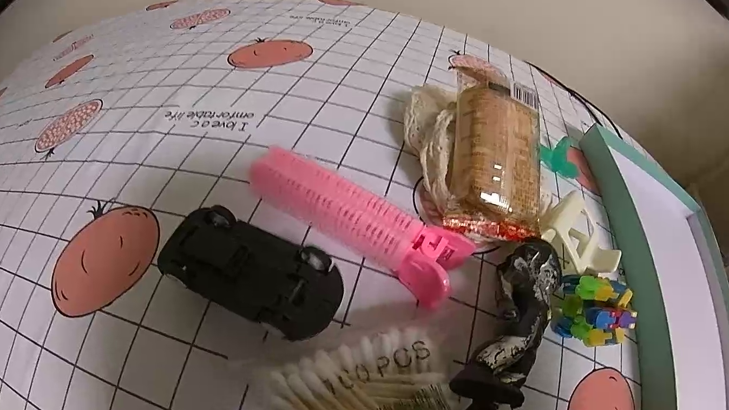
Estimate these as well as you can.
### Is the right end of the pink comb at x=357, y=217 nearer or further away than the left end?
nearer

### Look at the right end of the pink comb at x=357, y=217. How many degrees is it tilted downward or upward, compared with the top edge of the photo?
31 degrees down

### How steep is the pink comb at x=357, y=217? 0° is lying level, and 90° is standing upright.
1 degree

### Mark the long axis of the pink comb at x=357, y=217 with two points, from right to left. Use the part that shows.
x=456, y=282 and x=254, y=160

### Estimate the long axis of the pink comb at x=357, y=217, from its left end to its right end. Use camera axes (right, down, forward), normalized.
(0.83, 0.52, -0.19)

